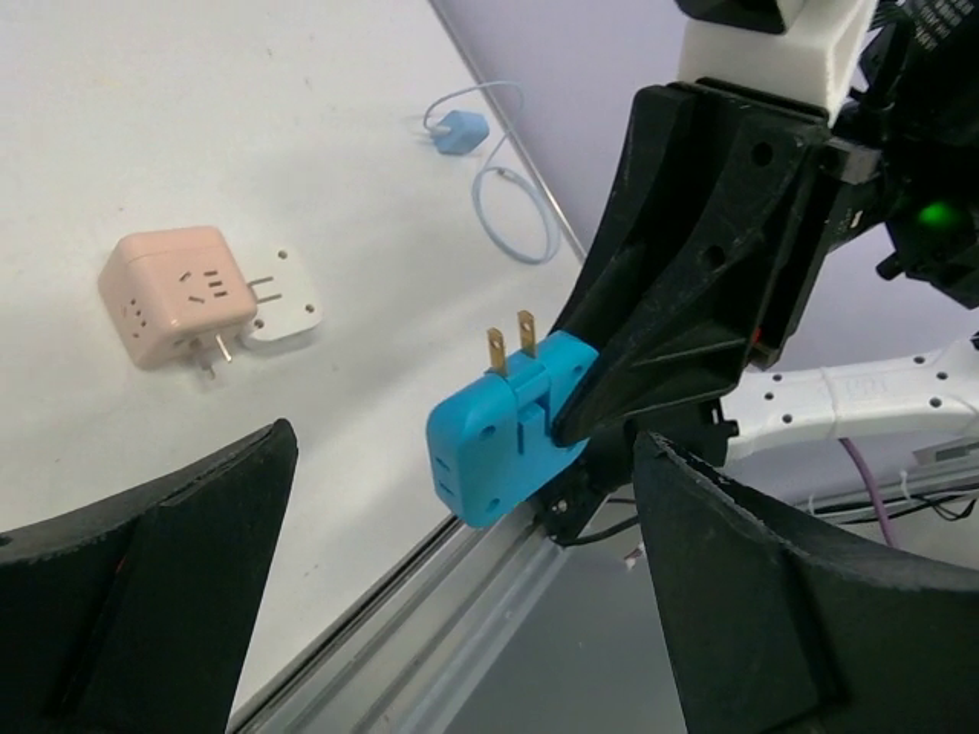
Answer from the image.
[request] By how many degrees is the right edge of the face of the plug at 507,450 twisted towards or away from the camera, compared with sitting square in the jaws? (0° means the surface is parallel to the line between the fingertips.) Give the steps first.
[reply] Normal (right, down, forward): x=0.65, y=0.40, z=-0.65
Line between the fingertips: x=1.00, y=0.01, z=0.00
Result: Away by 41°
